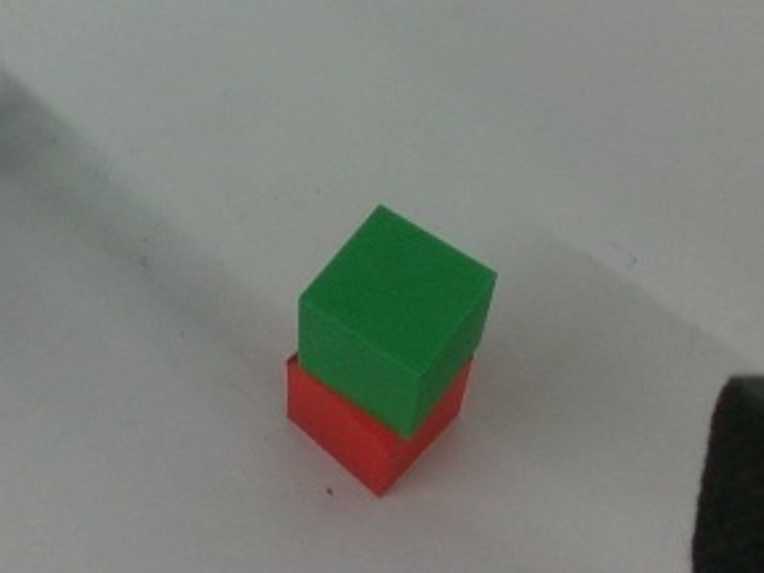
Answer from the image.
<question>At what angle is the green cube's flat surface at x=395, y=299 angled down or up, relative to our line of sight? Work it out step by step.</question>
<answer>Normal (right, down, forward): (0.10, -0.48, -0.87)
Result: up by 28 degrees</answer>
